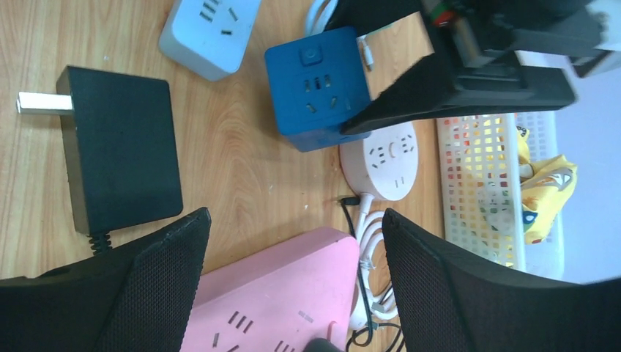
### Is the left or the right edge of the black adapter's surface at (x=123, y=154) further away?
Right

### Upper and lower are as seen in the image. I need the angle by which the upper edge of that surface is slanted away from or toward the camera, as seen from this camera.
6 degrees away

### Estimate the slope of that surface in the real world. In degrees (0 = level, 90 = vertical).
2 degrees

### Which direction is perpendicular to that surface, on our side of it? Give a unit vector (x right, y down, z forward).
[0.73, -0.06, -0.69]

